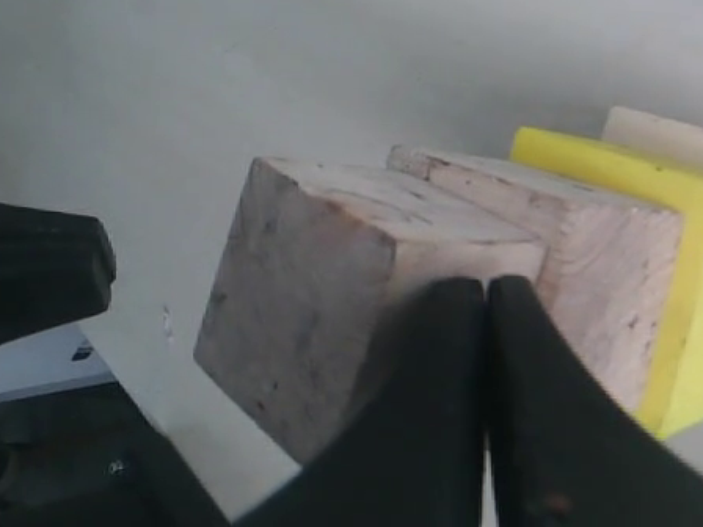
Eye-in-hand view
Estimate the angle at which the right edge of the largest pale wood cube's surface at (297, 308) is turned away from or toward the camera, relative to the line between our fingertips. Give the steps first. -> Normal (right, down, forward): [-0.77, 0.01, -0.64]
Line between the fingertips: [0.99, 0.03, -0.13]
Result: toward the camera by 42°
